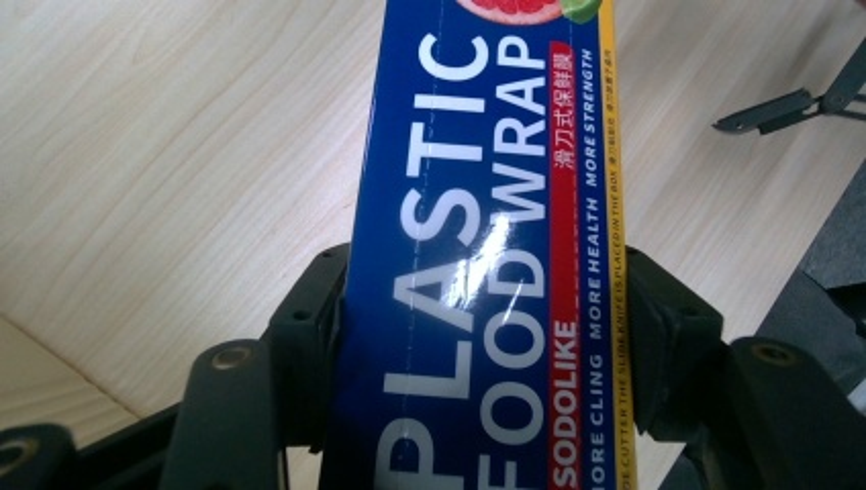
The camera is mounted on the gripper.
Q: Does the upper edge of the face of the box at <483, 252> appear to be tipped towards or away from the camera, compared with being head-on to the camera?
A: Away
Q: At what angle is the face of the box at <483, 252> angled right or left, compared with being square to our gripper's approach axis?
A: Right by 2°
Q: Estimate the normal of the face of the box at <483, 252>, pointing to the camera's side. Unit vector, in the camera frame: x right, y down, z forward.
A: x=0.02, y=-0.29, z=-0.96
